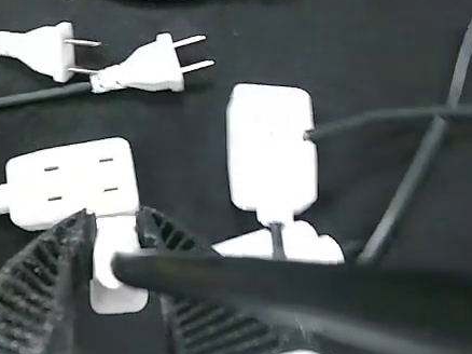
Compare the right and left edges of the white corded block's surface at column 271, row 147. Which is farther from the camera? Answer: the right edge
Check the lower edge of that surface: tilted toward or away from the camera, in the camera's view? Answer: toward the camera
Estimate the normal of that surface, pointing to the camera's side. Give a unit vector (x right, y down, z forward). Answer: (0.16, -0.27, -0.95)
